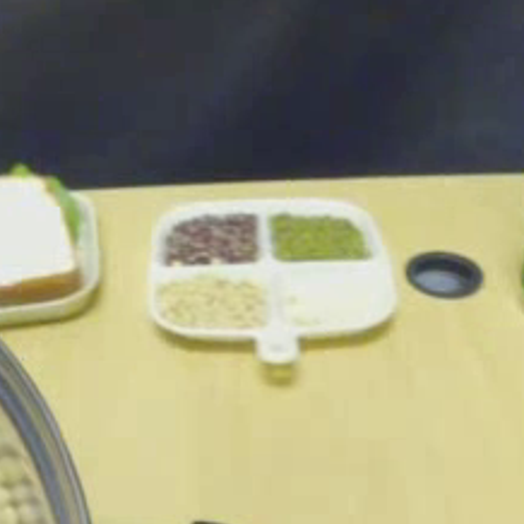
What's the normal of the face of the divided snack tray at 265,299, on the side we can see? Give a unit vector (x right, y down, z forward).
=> [-0.02, -0.79, -0.61]
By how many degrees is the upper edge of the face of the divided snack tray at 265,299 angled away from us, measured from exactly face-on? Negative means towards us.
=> 49
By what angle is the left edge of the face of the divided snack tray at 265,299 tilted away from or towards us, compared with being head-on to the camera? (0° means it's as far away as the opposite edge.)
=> 1° away
